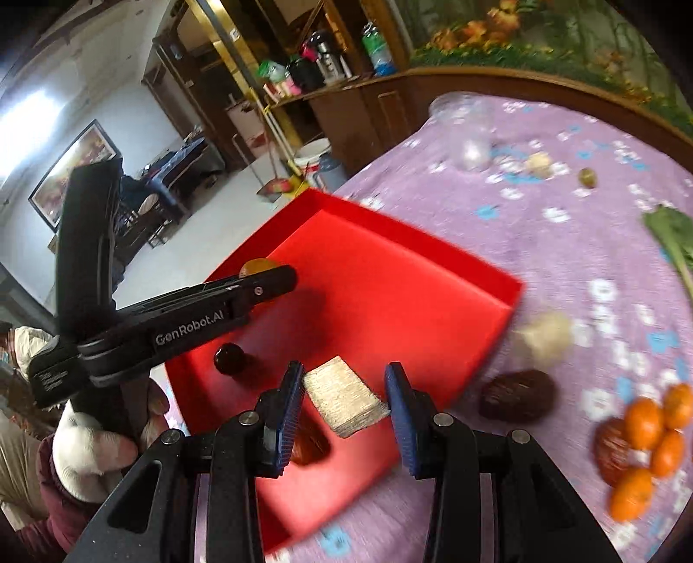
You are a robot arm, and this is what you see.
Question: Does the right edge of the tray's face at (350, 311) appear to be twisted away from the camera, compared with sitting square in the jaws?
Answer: No

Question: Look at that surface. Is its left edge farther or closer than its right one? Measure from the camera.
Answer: Farther

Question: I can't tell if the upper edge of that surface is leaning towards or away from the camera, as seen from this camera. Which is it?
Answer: Away

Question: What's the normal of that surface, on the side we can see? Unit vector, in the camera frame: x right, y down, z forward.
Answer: x=-0.31, y=-0.57, z=-0.76

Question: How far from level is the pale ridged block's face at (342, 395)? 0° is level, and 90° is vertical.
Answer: 9 degrees

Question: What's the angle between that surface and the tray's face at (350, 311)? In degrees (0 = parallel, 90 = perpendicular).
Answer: 10 degrees

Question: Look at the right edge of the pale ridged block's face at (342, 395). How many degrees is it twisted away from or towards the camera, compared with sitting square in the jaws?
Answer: Towards by 11 degrees

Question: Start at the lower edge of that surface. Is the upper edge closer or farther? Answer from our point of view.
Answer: Farther

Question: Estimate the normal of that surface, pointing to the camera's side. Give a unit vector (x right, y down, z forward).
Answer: x=-0.18, y=-0.68, z=-0.71

